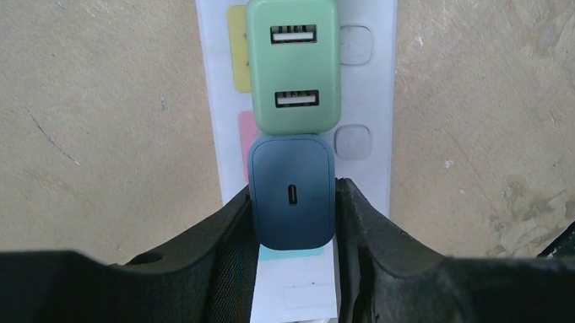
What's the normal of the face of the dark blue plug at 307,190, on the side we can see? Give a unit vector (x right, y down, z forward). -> (-0.05, 0.34, -0.94)
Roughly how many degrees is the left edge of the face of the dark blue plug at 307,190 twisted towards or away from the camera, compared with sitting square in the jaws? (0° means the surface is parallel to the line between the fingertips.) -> towards by 2 degrees
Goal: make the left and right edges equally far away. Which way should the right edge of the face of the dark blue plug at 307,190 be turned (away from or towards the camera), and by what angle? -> 0 degrees
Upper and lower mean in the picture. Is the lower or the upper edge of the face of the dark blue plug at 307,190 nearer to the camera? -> upper
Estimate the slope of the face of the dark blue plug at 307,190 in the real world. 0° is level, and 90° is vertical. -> 7 degrees
